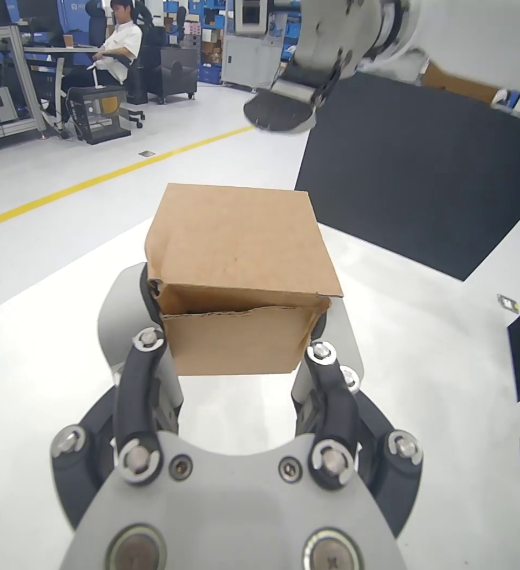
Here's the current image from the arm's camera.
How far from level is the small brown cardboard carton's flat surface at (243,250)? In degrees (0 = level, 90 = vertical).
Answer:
4°
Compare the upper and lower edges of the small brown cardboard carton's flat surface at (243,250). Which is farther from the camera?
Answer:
the upper edge
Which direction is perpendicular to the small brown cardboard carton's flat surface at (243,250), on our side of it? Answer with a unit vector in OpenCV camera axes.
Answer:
x=0.15, y=-0.65, z=-0.74
